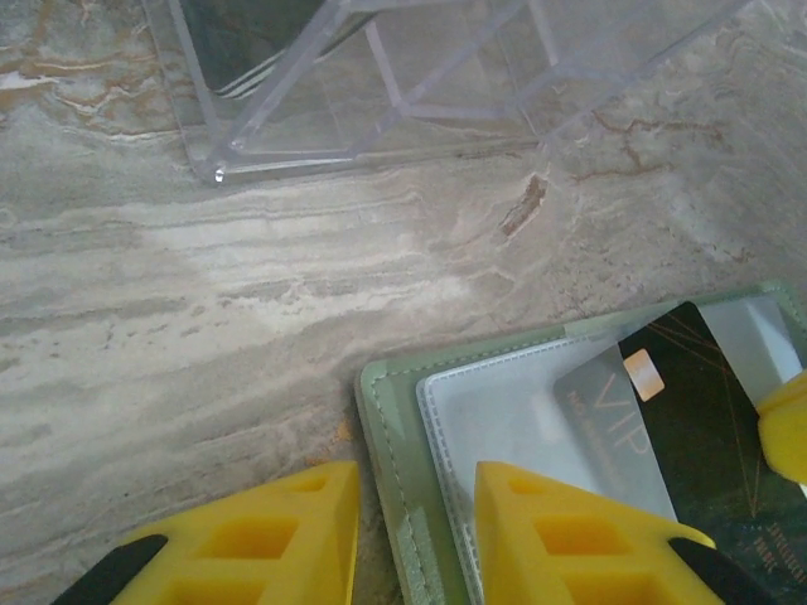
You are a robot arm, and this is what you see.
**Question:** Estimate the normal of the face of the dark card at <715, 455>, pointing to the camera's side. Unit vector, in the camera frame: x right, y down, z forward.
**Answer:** [0.33, -0.24, -0.91]

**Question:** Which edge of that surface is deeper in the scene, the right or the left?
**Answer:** the right edge

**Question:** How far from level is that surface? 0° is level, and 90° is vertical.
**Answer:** 4 degrees

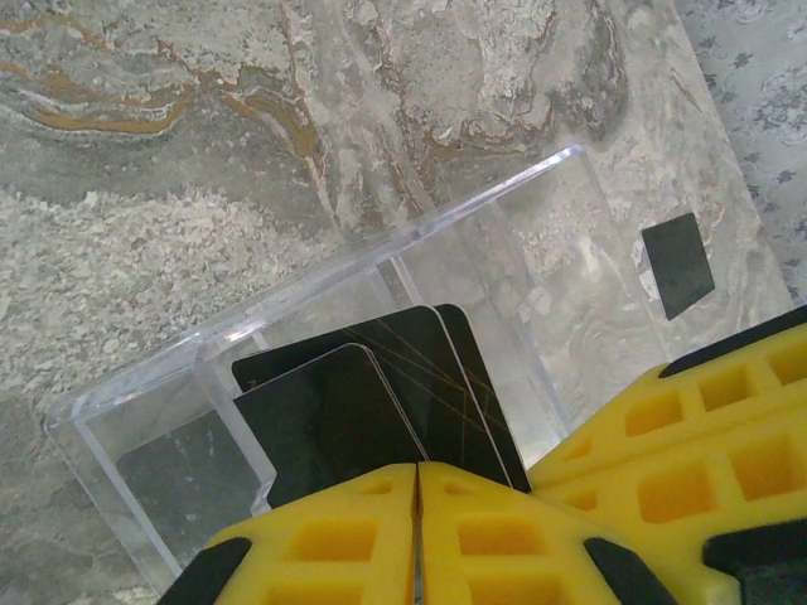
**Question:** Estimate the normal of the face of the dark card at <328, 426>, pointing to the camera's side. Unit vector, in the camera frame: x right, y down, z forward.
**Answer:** [-0.10, 0.09, -0.99]

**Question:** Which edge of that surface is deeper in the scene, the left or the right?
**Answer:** the left edge

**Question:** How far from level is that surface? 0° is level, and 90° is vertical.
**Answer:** 47 degrees

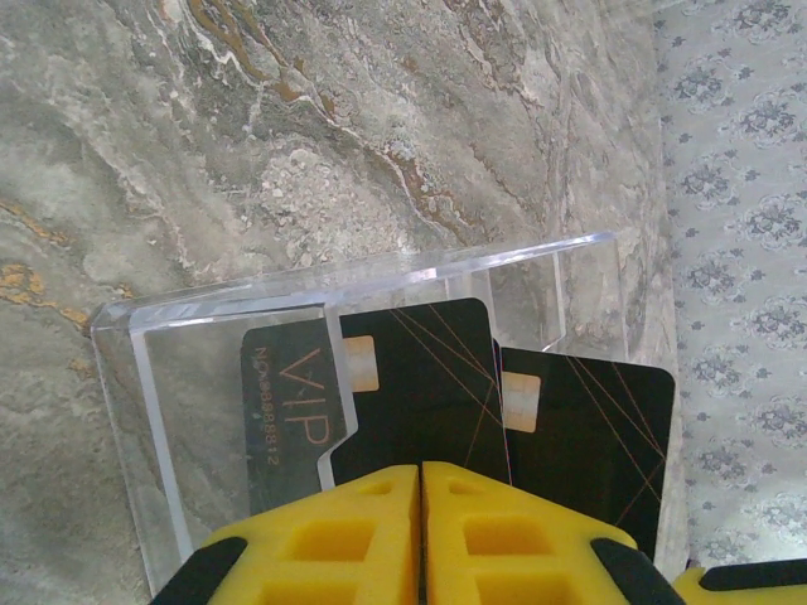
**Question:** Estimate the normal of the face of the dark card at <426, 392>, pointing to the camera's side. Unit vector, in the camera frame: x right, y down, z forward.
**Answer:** [-0.22, -0.11, -0.97]

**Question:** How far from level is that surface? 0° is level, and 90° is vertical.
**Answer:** 65 degrees

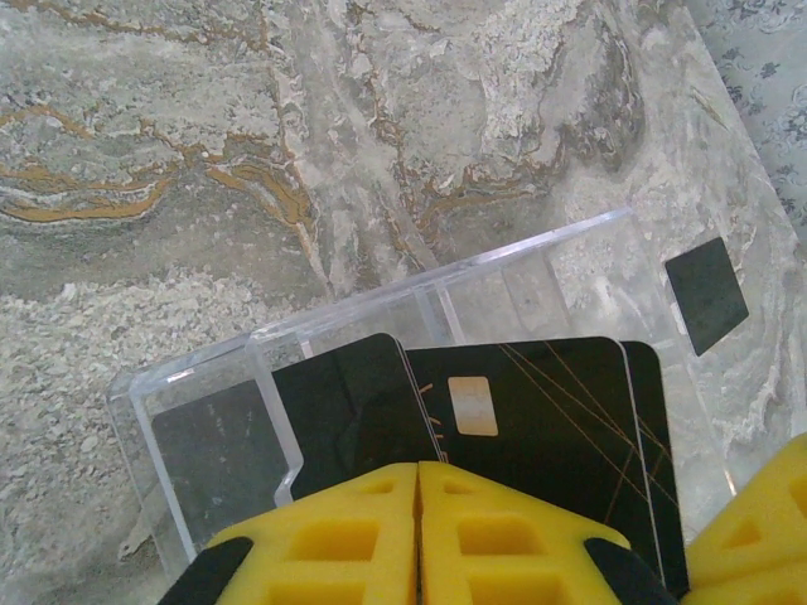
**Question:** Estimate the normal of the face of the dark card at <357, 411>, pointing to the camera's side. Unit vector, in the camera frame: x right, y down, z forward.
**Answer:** [-0.21, 0.06, -0.98]

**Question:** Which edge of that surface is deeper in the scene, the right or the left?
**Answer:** the left edge

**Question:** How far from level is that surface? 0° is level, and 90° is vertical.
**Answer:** 49 degrees

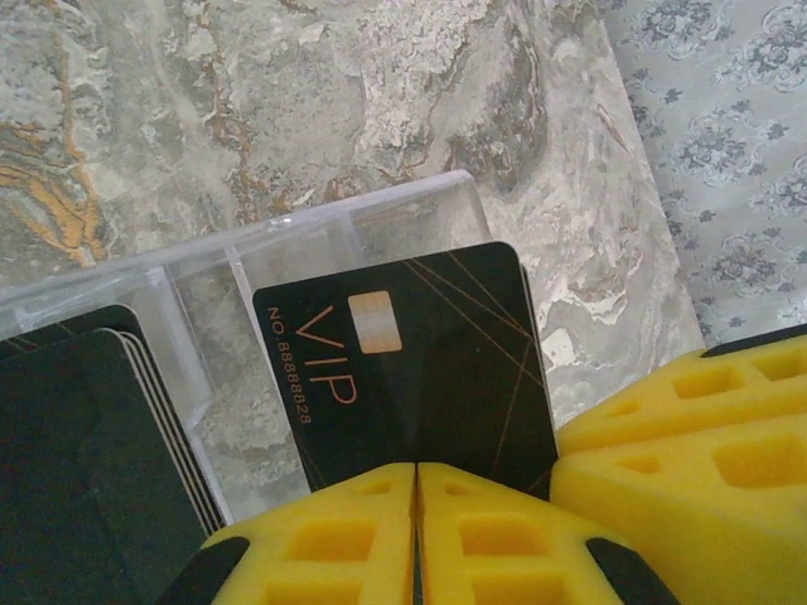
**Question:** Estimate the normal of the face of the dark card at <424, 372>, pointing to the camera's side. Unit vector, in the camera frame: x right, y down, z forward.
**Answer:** [-0.35, 0.21, -0.91]

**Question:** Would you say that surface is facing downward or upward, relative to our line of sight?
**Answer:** downward

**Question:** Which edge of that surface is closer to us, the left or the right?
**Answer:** the right edge

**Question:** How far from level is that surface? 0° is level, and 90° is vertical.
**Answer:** 68 degrees

